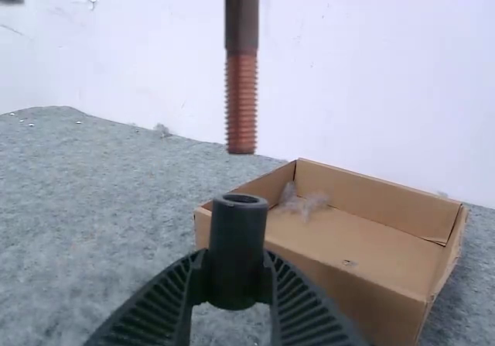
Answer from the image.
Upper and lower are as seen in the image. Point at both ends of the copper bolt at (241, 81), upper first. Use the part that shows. (242, 0) and (240, 153)
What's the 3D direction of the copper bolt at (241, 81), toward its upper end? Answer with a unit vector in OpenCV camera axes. [0.02, -0.98, -0.19]
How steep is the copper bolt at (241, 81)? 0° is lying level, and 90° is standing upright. 78 deg.
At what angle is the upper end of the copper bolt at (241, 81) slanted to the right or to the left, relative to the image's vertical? 1 deg right.
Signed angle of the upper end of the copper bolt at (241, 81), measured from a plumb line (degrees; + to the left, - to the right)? 1
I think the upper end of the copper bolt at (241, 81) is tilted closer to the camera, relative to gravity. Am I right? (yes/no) No.
